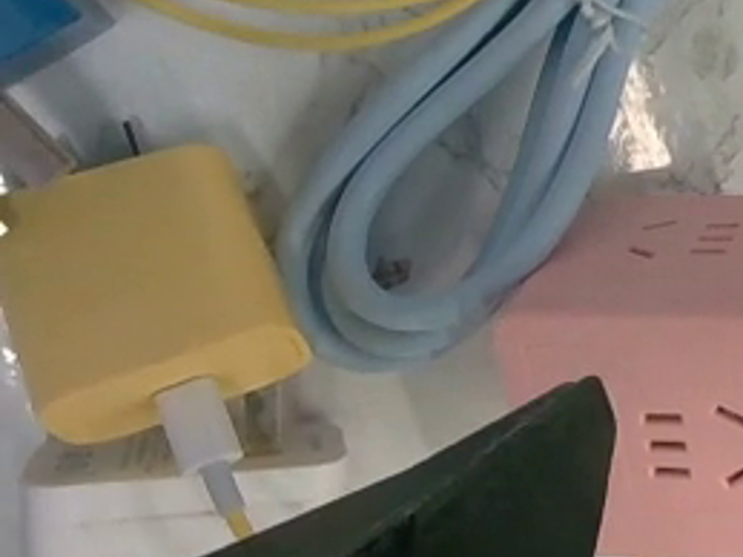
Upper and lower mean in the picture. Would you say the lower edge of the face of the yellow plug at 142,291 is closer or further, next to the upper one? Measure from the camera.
Closer
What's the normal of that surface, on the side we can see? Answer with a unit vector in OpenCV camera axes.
[-0.01, -0.27, -0.96]
